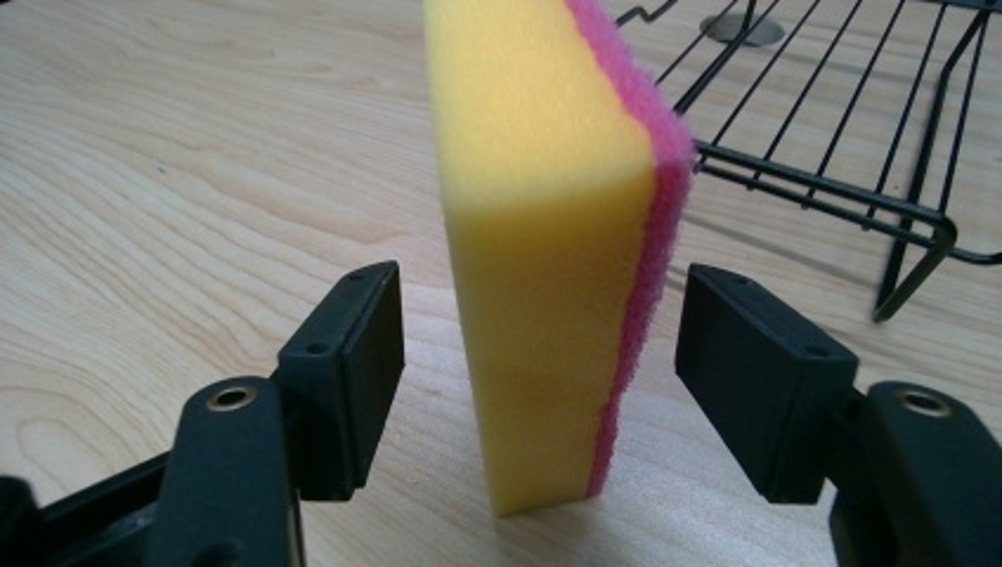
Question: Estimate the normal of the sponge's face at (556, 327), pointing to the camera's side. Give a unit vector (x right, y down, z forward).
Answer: [0.08, 0.74, -0.67]

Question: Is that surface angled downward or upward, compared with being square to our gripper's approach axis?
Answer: Down.

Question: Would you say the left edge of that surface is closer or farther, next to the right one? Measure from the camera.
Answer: Closer.

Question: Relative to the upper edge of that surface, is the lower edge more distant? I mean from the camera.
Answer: Yes.

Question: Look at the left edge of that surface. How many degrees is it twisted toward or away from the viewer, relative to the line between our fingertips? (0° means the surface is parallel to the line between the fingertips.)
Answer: Toward by 5 deg.

